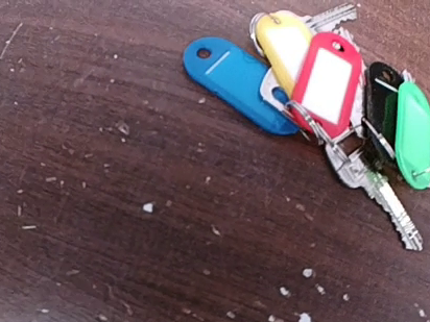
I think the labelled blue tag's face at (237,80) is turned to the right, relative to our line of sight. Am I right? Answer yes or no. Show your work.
Normal (right, down, forward): x=0.13, y=-0.33, z=-0.94
Result: yes
